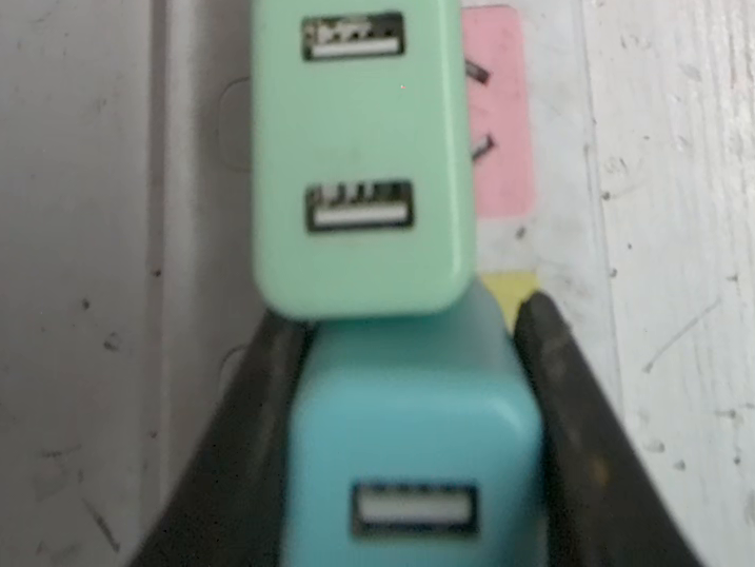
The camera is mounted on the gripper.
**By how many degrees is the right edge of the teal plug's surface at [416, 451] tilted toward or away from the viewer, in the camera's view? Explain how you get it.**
Normal (right, down, forward): (-0.07, 0.31, -0.95)
Result: Toward by 1°

